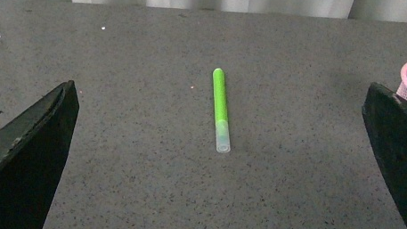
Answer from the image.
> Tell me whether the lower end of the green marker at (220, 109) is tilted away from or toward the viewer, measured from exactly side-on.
Toward.
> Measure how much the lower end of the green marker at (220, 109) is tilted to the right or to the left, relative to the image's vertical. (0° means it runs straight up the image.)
4° right.
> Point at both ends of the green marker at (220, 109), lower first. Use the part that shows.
(224, 152) and (217, 68)
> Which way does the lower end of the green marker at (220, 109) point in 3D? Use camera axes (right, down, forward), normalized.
[0.02, 0.76, -0.65]
